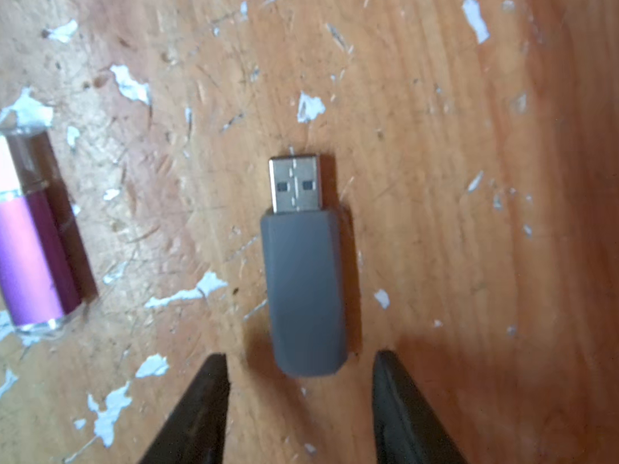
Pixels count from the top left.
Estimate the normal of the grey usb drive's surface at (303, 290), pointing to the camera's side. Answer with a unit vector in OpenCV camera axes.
x=0.03, y=0.32, z=-0.95
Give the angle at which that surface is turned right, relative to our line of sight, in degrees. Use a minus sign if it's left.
1
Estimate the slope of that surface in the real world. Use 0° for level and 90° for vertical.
3 degrees
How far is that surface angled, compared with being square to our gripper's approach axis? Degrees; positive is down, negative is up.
-18
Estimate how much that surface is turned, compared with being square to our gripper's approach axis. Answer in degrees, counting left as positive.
-1
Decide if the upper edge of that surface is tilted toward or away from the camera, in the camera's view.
Toward
